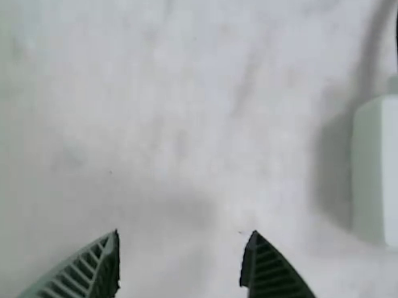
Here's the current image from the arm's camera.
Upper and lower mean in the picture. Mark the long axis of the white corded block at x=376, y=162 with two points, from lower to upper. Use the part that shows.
x=373, y=245 and x=378, y=78

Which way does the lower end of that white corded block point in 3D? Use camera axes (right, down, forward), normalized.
(0.00, 1.00, -0.02)

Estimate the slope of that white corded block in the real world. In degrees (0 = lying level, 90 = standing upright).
4°

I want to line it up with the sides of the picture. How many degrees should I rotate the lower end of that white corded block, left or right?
turn it 2° right

